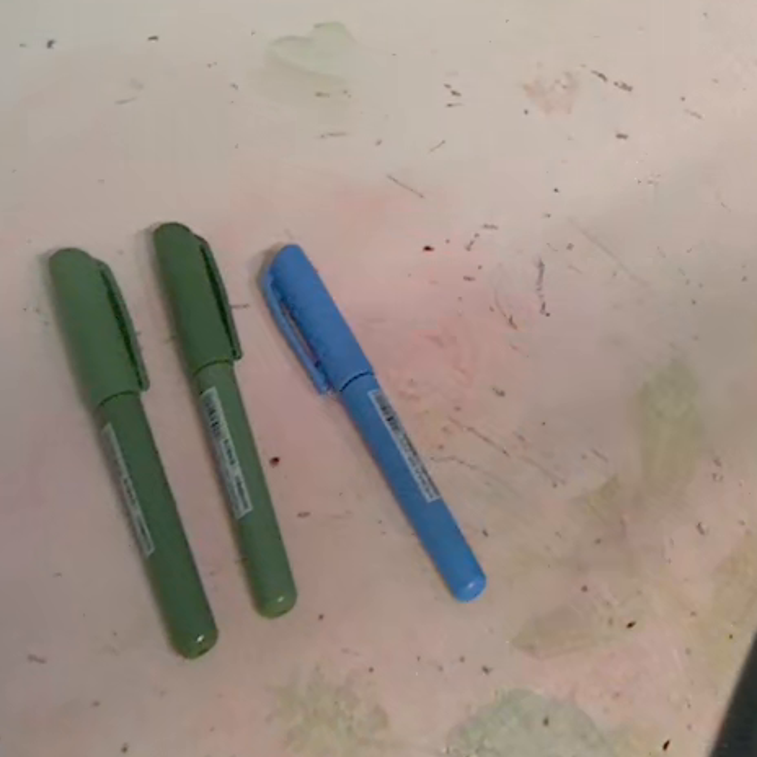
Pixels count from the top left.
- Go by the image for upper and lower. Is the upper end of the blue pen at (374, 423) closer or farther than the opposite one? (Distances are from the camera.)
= Farther.
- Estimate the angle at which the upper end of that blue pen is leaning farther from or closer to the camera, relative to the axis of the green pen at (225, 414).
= 4 deg closer to the camera.
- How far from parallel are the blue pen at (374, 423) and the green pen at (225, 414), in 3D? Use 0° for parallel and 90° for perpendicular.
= 12 deg.
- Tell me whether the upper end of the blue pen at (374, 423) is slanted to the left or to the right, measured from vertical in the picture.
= To the left.
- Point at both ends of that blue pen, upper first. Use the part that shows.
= (269, 254) and (479, 594)
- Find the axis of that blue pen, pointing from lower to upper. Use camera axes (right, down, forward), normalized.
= (-0.51, -0.75, 0.42)
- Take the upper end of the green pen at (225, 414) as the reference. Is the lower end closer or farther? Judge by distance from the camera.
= Closer.
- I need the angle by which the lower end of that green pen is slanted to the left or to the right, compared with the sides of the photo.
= 14 deg to the right.
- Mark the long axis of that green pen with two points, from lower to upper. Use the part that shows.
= (277, 615) and (176, 220)
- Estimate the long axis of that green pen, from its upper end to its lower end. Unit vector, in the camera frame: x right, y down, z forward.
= (0.32, 0.82, -0.47)
